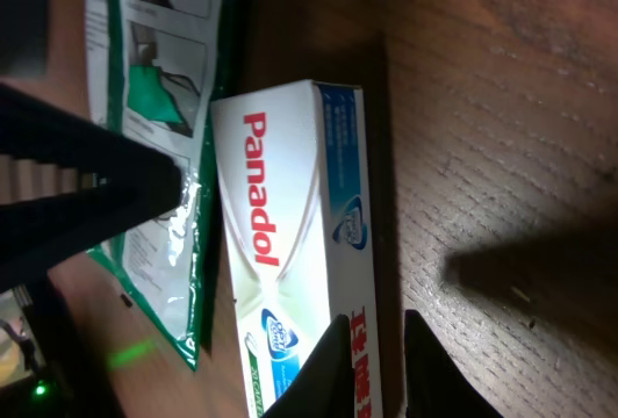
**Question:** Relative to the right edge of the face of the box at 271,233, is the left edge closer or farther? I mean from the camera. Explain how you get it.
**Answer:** Normal (right, down, forward): [-0.68, 0.17, -0.72]
Result: Farther

